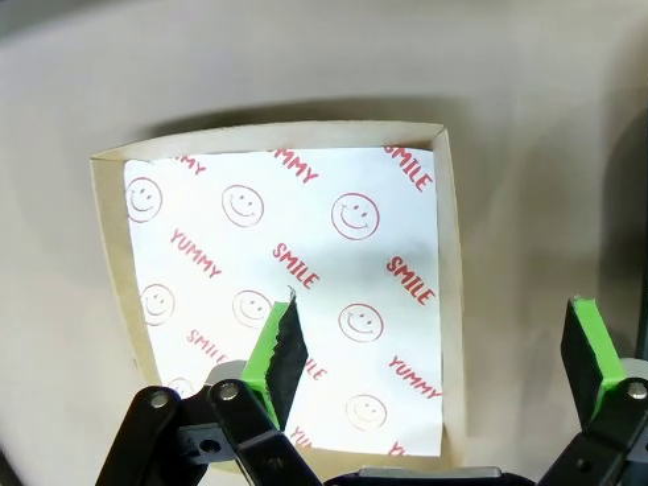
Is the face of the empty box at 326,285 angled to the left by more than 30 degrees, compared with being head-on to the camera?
No
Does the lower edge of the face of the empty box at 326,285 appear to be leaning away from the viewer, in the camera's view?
Yes
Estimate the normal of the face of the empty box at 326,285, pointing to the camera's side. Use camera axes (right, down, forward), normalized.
[-0.29, 0.34, -0.90]
